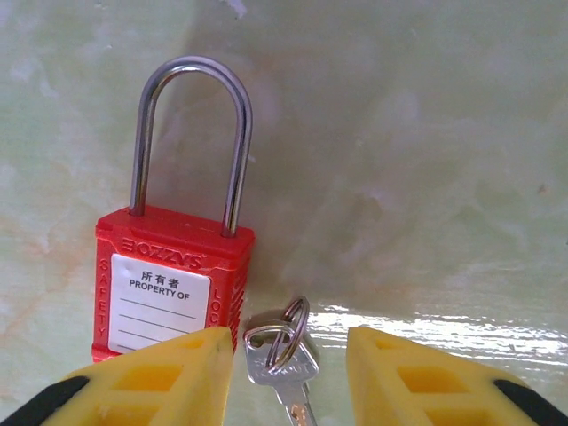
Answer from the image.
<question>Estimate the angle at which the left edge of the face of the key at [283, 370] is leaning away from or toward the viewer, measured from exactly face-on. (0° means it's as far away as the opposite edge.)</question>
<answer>away by 11°</answer>
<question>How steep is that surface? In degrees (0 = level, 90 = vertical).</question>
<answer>1°</answer>
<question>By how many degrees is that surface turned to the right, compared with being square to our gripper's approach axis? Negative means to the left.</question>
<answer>-8</answer>
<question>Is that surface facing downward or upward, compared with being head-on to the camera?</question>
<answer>down</answer>
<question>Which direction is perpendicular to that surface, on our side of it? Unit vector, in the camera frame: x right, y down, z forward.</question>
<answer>(-0.15, 0.26, -0.95)</answer>
